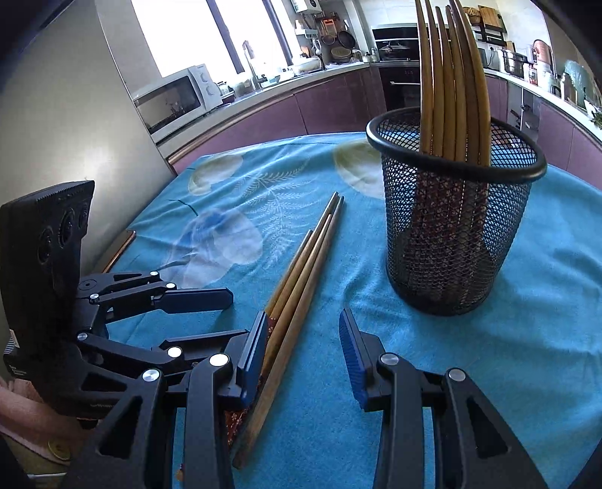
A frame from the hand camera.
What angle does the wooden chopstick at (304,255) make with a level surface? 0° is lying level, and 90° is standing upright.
0°
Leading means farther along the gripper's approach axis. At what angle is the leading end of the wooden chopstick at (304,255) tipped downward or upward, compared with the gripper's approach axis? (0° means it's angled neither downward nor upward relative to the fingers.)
40° upward
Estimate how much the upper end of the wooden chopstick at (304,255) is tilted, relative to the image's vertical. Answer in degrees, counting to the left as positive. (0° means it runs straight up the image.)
-27
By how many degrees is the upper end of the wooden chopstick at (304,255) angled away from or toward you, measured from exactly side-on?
37° away from me
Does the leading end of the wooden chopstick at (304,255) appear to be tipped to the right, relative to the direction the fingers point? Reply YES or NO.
YES
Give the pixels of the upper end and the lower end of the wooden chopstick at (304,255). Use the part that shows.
(336,192) and (272,318)
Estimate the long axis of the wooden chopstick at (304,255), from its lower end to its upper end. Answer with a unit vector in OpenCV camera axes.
x=0.39, y=-0.72, z=0.58
